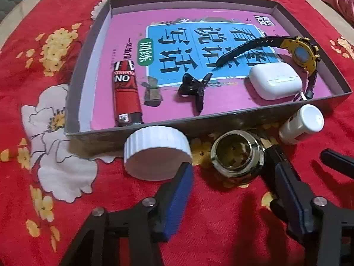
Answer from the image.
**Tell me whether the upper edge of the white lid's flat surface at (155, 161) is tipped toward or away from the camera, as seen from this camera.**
Toward

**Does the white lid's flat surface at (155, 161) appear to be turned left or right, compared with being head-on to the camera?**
Right

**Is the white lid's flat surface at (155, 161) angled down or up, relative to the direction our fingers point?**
Down

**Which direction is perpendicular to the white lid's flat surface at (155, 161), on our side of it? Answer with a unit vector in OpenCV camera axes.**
x=0.14, y=0.75, z=-0.65

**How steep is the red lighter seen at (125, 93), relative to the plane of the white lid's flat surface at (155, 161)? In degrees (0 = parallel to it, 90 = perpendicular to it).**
72°

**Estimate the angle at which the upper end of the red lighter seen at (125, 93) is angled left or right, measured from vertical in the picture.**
5° left

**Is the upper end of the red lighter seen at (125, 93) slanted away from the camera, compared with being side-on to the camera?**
Yes

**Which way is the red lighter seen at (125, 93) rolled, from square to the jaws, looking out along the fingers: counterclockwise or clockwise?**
Counterclockwise

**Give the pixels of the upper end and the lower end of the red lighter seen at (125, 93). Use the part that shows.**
(123, 60) and (129, 125)

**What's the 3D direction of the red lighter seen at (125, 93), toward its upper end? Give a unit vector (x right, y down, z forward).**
x=-0.28, y=-0.88, z=0.40

